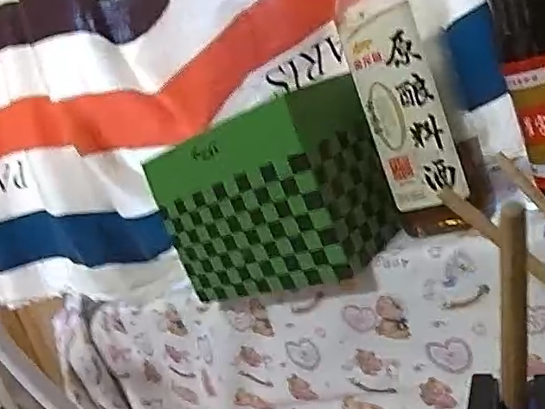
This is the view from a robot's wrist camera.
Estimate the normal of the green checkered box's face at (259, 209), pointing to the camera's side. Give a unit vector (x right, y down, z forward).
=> x=-0.58, y=0.37, z=-0.73
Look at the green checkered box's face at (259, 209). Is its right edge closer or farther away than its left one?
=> closer
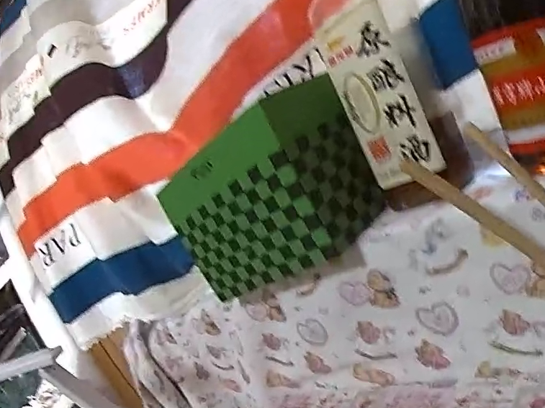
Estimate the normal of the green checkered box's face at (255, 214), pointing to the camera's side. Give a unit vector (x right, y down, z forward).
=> x=-0.59, y=0.45, z=-0.67
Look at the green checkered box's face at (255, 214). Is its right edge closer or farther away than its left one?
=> closer
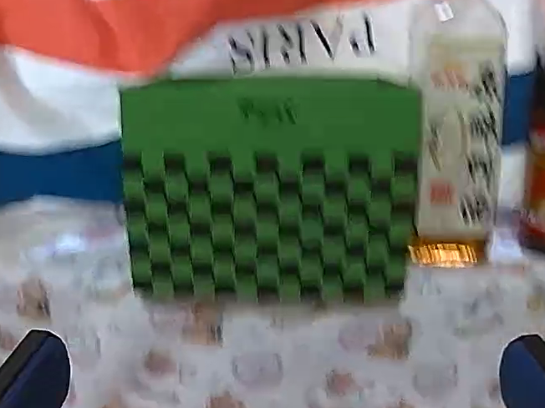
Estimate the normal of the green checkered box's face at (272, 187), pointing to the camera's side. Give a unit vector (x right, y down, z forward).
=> x=-0.03, y=0.30, z=-0.95
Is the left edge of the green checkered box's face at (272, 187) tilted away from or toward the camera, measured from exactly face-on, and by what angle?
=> 2° away
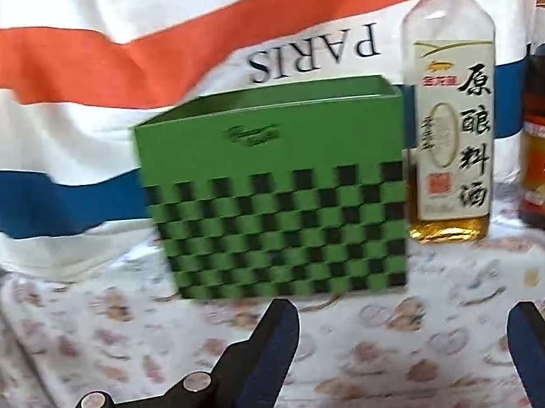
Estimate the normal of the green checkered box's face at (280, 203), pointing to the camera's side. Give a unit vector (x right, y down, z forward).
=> x=-0.17, y=0.41, z=-0.90
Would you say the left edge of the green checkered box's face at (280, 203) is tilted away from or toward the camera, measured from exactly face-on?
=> away
